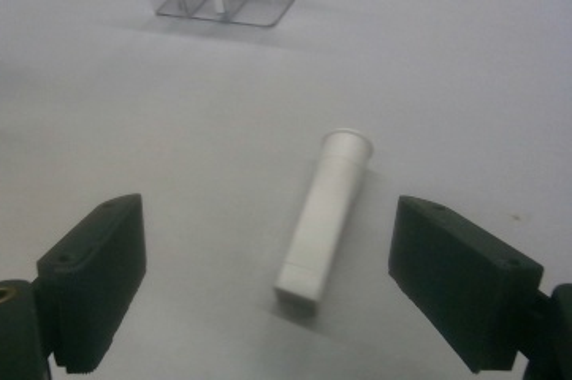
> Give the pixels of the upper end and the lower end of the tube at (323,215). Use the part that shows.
(352,131) and (294,298)
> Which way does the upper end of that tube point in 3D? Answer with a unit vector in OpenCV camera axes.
(0.33, -0.80, 0.50)
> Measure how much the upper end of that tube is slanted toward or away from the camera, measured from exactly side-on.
Away from the camera by 30°
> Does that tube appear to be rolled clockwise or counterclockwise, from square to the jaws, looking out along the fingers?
Clockwise
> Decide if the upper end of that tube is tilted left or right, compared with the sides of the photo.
Right
